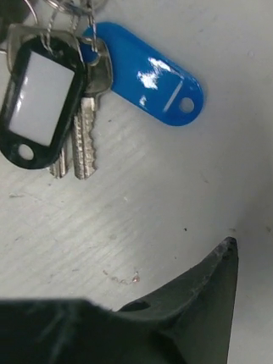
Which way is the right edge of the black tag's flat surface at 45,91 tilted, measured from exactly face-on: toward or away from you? toward
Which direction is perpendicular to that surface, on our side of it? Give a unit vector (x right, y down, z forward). x=-0.24, y=0.20, z=-0.95
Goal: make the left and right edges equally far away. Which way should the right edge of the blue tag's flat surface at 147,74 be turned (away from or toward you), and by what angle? turn it 6° away from me
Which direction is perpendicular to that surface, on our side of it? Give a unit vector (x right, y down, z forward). x=-0.14, y=0.16, z=-0.98
